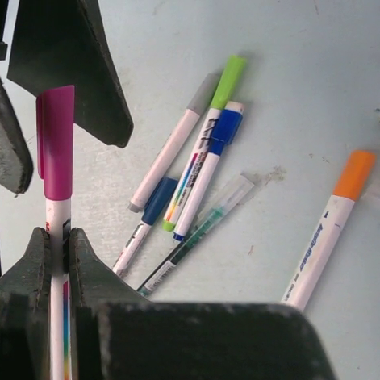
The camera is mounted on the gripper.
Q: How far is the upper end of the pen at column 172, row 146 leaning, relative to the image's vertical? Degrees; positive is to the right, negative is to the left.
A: 32
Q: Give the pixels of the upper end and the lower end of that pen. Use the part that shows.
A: column 217, row 74 and column 132, row 210
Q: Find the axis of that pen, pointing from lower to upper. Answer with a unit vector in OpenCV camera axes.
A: x=0.53, y=-0.85, z=-0.03
